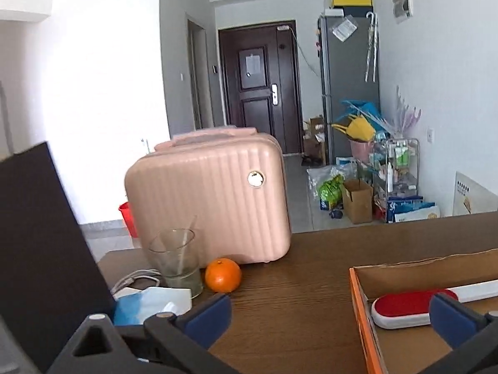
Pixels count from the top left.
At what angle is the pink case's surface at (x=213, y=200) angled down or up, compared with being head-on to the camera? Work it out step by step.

Normal (right, down, forward): (-0.05, 0.30, -0.95)
Result: down by 20°

